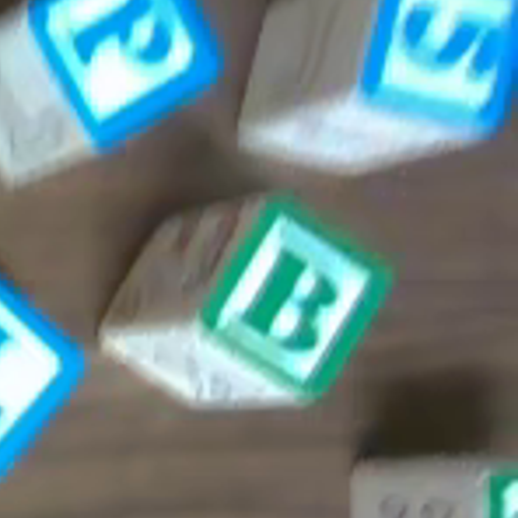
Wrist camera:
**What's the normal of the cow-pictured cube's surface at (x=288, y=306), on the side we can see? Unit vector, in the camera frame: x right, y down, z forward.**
x=0.63, y=-0.09, z=-0.77

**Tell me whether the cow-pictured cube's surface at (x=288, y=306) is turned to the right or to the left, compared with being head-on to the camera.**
right

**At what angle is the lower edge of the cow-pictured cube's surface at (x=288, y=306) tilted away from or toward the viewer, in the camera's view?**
4° toward

